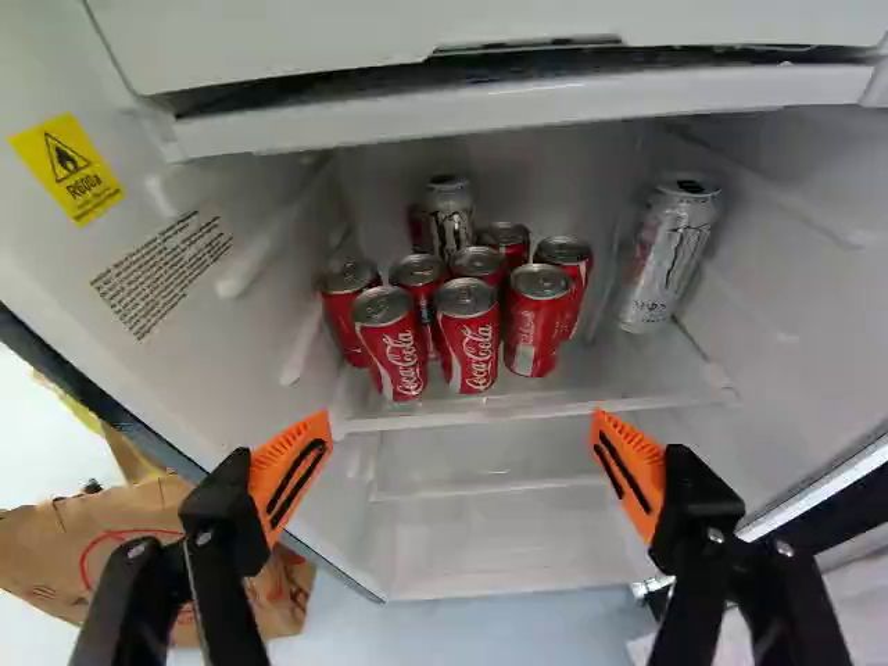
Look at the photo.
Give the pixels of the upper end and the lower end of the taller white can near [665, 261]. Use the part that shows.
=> [699, 176] and [635, 334]
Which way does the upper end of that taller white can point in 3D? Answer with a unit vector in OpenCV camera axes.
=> (-0.07, -0.76, -0.65)
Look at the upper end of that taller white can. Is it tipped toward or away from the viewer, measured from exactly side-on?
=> toward the viewer
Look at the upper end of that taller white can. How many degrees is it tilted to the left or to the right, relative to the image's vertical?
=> 22° to the right
